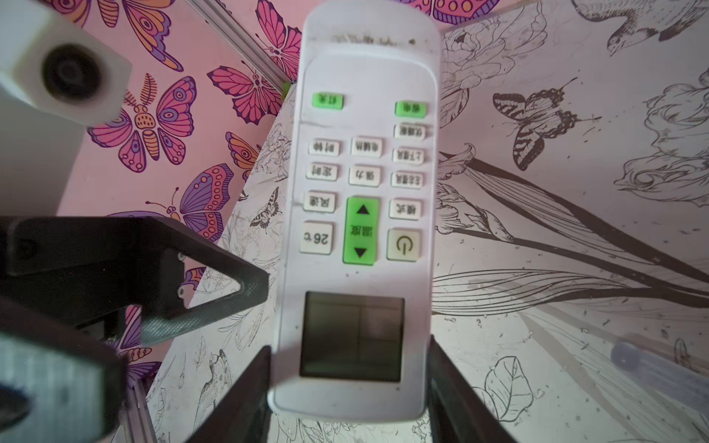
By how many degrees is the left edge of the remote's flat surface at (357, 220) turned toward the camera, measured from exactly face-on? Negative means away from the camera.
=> 1
